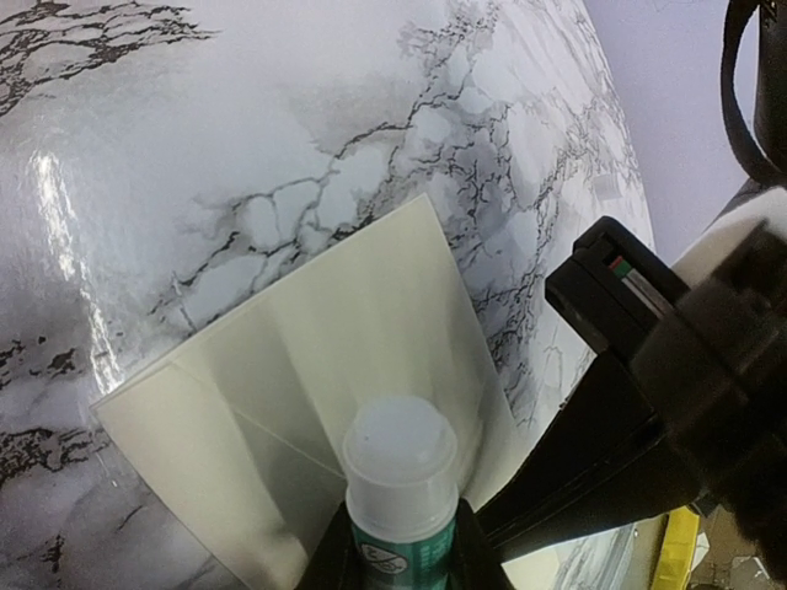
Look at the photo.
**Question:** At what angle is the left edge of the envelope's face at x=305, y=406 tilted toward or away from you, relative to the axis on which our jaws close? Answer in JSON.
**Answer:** {"direction": "toward", "degrees": 47}

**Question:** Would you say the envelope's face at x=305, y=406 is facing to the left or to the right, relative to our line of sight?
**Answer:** right

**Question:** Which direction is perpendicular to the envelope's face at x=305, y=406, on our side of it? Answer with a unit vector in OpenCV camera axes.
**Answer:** (0.71, -0.09, -0.70)

